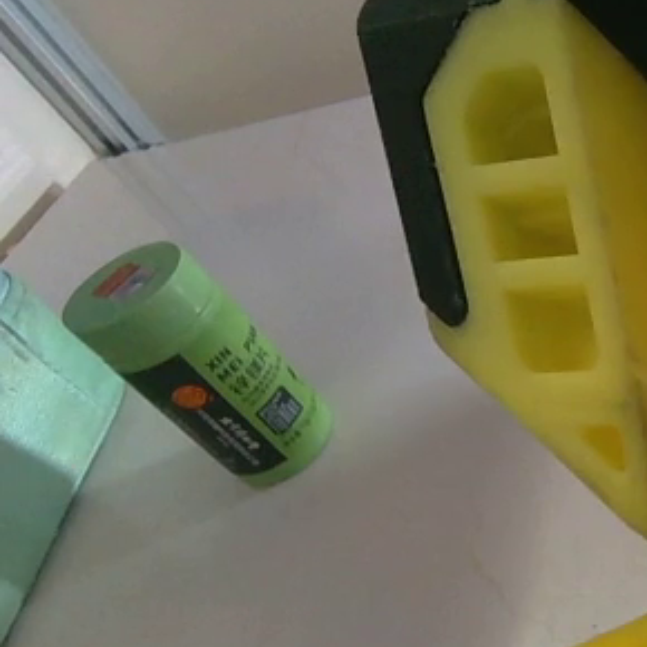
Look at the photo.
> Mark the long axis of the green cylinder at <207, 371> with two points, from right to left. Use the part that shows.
<306, 465> and <100, 268>
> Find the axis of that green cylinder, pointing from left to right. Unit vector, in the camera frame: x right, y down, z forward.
(0.54, 0.68, 0.49)
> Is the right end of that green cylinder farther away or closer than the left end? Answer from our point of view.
farther away
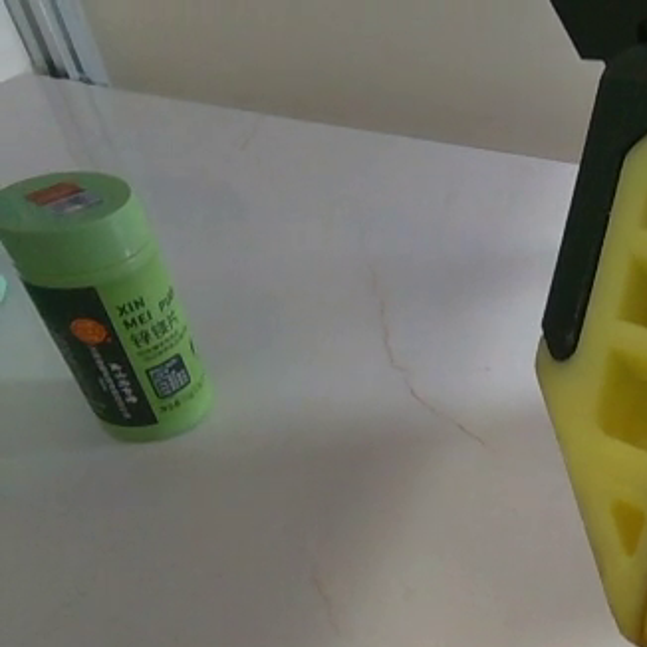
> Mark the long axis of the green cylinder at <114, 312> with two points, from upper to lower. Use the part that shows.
<52, 174> and <169, 436>
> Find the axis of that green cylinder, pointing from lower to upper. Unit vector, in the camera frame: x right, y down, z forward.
(-0.16, -0.83, -0.53)
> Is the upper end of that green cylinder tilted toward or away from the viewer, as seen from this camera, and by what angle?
toward the viewer by 30°
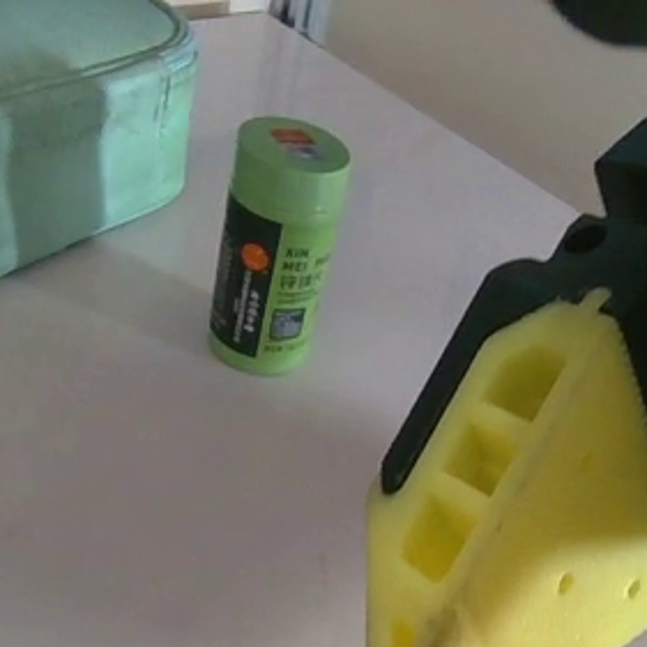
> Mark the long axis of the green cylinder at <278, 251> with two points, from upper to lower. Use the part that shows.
<306, 123> and <252, 371>
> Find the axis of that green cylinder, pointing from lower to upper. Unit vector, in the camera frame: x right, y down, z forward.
(0.23, -0.82, -0.52)
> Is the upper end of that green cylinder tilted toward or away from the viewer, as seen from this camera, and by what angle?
toward the viewer by 28°
